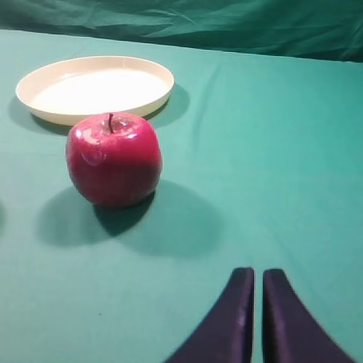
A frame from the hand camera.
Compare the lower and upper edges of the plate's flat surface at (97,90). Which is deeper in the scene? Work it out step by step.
Normal (right, down, forward): [-0.06, -0.79, -0.61]
Result: the upper edge
